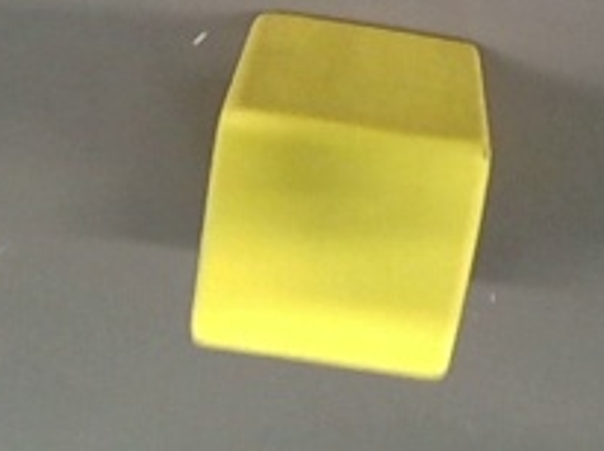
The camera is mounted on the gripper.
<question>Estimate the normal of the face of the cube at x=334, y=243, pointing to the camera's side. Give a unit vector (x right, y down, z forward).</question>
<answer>(-0.09, 0.50, -0.86)</answer>
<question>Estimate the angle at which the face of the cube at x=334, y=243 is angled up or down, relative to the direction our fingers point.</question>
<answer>5° down.</answer>
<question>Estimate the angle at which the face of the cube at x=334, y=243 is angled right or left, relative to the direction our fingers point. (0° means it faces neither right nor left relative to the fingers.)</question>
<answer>2° left.</answer>
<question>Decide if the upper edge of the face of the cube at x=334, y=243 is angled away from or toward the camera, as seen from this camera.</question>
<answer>Toward the camera.</answer>
